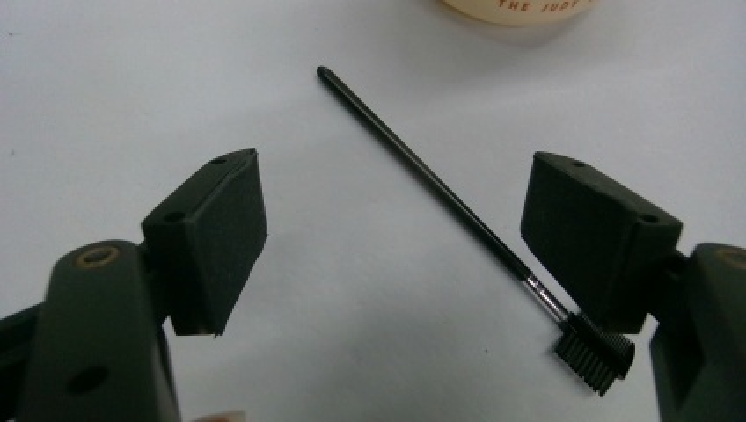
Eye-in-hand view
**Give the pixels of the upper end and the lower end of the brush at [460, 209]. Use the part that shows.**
[319, 67] and [624, 378]

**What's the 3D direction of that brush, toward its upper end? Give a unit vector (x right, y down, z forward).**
x=-0.69, y=-0.72, z=0.09

